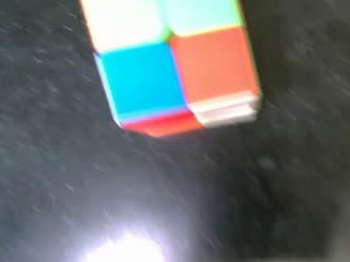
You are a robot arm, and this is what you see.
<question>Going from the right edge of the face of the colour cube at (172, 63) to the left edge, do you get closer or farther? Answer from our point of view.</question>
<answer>Farther</answer>
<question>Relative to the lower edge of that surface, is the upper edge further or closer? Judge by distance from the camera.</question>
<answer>Further</answer>
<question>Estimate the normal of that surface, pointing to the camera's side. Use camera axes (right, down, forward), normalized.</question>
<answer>x=-0.21, y=-0.13, z=-0.97</answer>
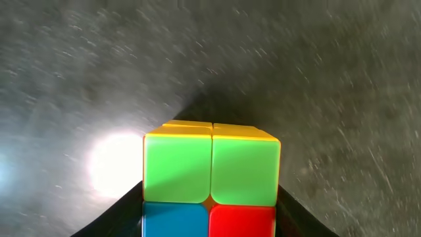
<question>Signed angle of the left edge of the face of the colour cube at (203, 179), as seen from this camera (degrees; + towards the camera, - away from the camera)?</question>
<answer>0</answer>
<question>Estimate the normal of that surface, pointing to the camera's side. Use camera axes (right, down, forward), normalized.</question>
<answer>x=0.03, y=0.01, z=-1.00</answer>
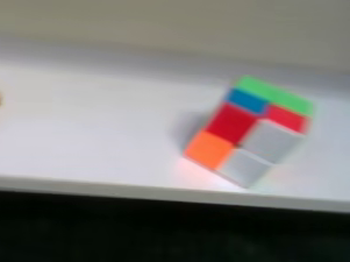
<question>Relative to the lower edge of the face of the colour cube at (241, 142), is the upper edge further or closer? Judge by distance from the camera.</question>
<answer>Closer</answer>
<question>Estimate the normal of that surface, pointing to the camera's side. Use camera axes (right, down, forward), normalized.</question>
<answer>x=-0.25, y=0.42, z=-0.87</answer>
